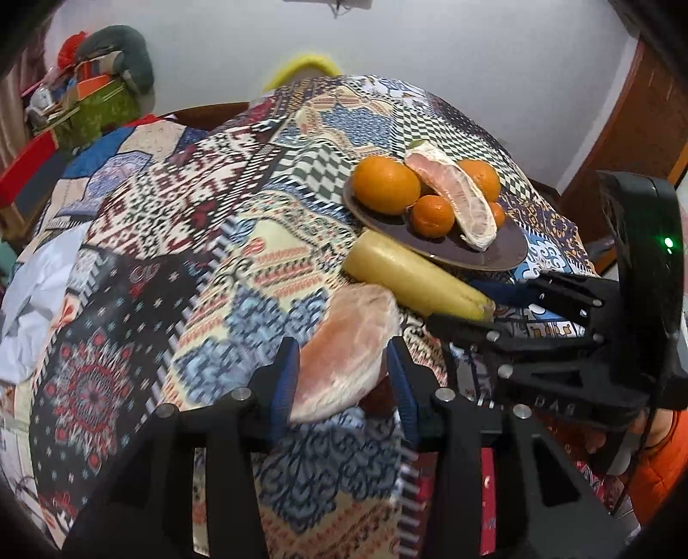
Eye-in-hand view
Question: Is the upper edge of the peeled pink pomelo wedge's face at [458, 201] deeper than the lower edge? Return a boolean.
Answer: True

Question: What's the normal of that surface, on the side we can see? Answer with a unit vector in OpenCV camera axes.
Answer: (0.03, -0.19, -0.98)

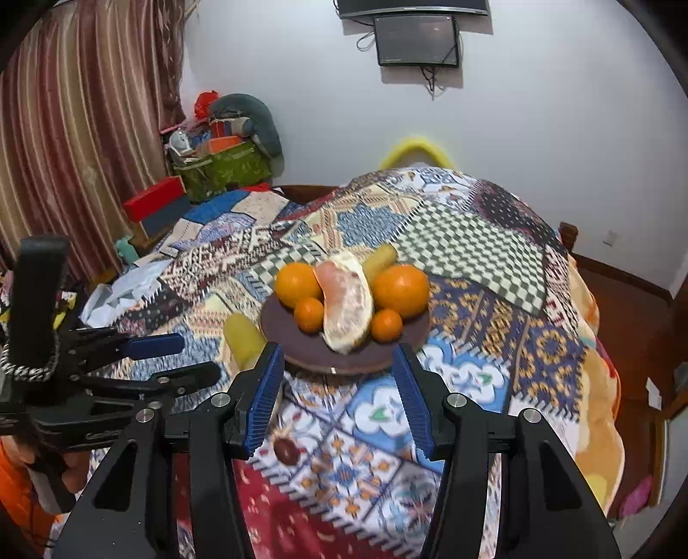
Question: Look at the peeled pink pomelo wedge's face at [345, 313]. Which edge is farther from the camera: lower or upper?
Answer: The upper edge.

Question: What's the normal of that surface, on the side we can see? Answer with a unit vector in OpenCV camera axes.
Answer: (-0.29, -0.51, -0.81)

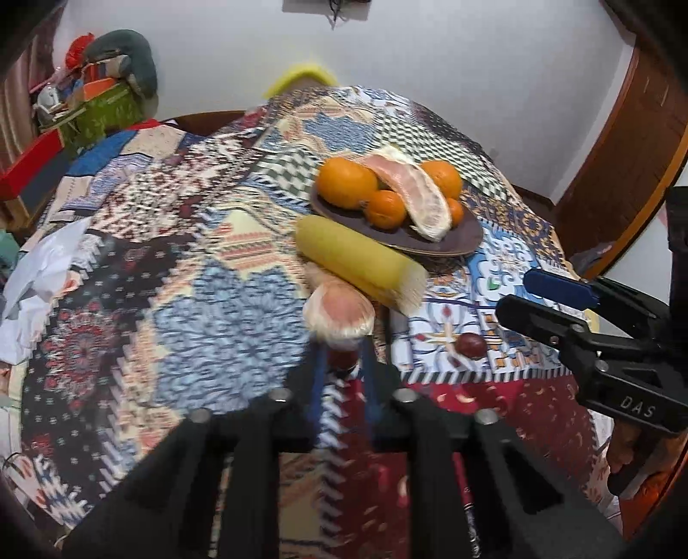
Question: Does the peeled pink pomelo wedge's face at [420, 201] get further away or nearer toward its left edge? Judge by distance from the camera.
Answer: Nearer.

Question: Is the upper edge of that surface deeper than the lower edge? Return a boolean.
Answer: True

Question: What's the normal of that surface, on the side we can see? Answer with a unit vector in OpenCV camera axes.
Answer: (0.11, -0.26, -0.96)

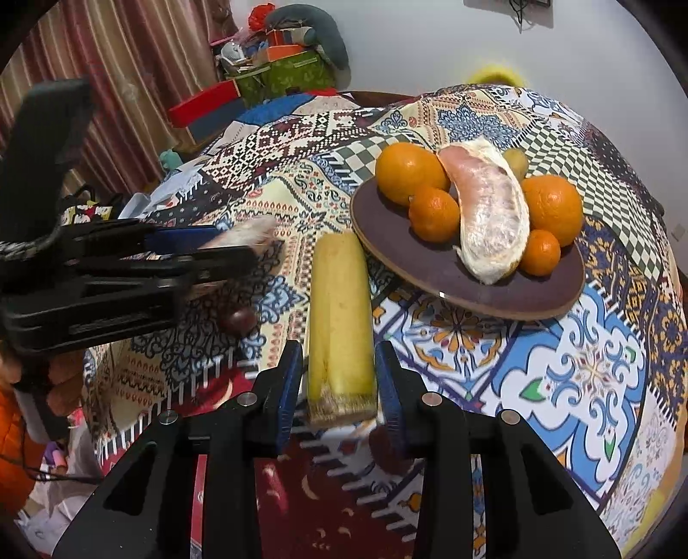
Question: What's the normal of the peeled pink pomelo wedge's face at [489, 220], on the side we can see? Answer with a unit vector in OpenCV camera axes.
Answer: (-0.40, -0.31, -0.87)

